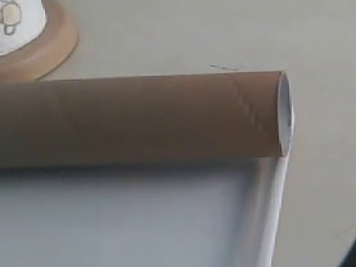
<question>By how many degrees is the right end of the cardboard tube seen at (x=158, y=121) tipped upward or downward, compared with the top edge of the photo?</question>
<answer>2° up</answer>
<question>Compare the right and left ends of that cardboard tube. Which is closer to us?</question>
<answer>right</answer>
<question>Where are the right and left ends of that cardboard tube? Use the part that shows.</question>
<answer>(x=292, y=117) and (x=0, y=126)</answer>
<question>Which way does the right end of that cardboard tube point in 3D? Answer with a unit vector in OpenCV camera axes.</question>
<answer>x=0.95, y=-0.02, z=-0.31</answer>
